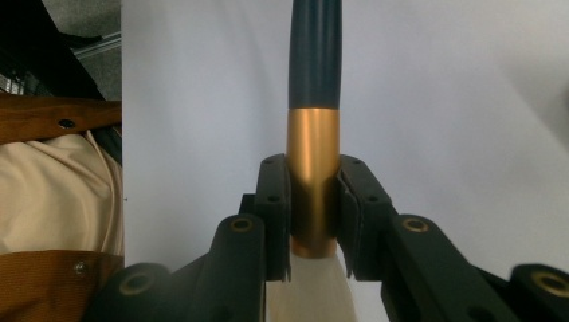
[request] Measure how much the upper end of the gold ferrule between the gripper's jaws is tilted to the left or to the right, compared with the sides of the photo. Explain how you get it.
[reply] Ends: upper (312, 108); lower (316, 257)
Result: 1° left
